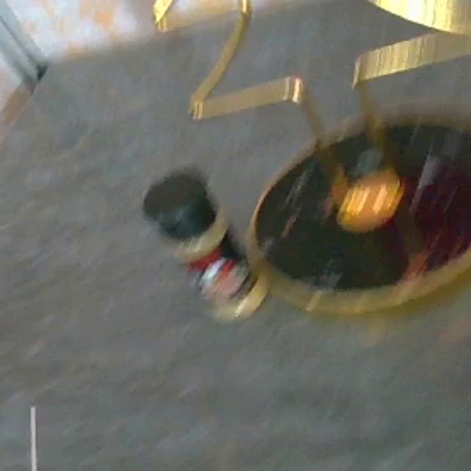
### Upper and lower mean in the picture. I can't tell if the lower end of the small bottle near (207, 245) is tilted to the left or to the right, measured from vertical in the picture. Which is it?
Right

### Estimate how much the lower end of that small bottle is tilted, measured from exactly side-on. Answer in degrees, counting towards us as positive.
-39

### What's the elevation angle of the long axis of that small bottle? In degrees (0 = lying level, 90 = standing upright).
86°

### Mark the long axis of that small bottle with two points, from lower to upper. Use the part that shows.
(249, 314) and (166, 177)

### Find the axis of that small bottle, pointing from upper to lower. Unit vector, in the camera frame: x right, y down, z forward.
(0.38, 0.68, 0.62)

